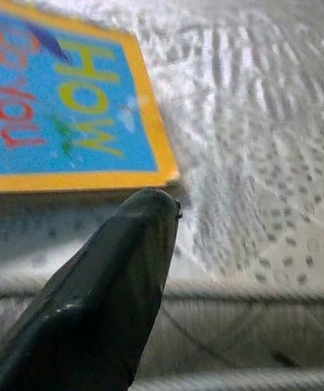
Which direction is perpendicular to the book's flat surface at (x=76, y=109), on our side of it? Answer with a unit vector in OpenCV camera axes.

[0.39, -0.49, -0.78]

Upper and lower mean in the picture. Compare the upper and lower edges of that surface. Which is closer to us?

the lower edge

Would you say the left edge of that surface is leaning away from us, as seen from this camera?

no

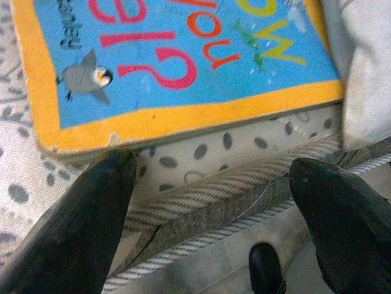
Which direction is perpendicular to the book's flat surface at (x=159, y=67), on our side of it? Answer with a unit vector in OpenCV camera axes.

[0.27, -0.29, -0.92]

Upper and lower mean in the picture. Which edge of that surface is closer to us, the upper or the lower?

the lower edge

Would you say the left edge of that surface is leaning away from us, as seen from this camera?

no

